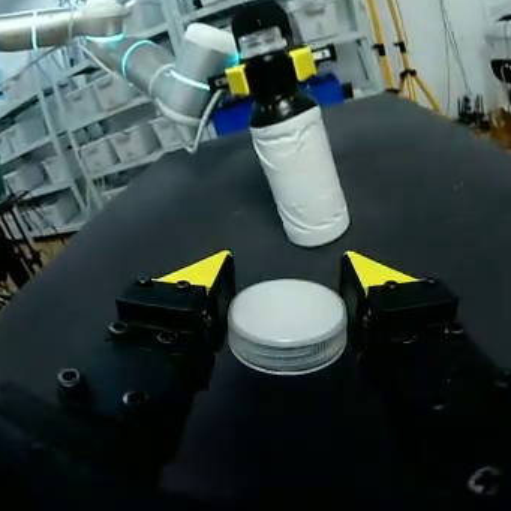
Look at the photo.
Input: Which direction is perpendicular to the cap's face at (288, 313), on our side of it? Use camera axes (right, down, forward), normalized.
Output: (-0.07, -0.84, -0.53)
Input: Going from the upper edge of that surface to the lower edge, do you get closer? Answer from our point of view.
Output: Yes
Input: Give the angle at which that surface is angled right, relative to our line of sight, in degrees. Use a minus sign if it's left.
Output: -3
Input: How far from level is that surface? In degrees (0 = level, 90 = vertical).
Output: 14°
